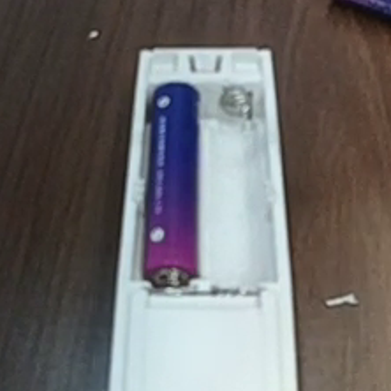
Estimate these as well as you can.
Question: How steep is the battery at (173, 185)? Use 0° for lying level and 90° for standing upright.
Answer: 4°

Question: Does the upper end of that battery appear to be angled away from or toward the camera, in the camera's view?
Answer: away

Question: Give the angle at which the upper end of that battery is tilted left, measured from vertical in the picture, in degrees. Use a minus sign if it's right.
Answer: -1

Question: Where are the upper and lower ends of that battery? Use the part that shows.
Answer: (175, 83) and (171, 288)

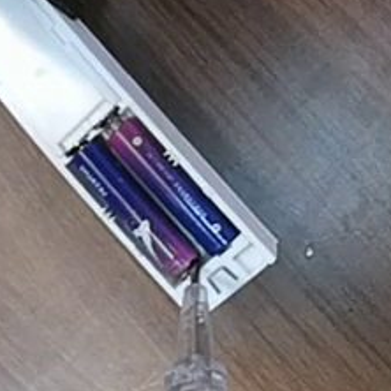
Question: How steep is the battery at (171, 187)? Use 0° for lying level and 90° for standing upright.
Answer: 2°

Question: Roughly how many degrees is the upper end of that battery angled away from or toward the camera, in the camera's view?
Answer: 0°

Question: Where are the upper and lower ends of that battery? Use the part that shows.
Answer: (114, 126) and (228, 247)

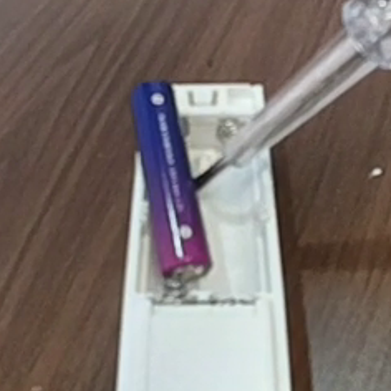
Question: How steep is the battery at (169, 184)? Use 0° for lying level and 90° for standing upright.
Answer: 8°

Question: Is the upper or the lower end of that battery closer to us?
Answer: lower

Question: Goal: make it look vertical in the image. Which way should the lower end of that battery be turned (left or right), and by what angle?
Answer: turn it 12° left

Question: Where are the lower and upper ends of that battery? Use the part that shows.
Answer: (190, 285) and (148, 82)

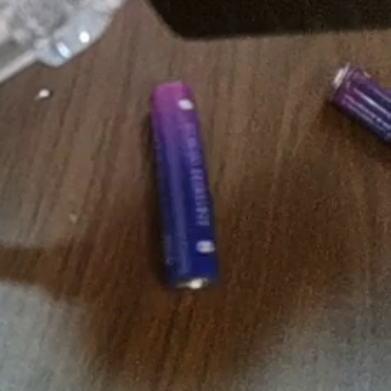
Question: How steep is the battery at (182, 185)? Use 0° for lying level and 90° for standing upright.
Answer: 1°

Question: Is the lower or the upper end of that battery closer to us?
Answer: lower

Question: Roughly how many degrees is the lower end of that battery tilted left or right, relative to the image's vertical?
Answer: 5° right

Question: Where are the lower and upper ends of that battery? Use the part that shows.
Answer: (189, 289) and (169, 82)

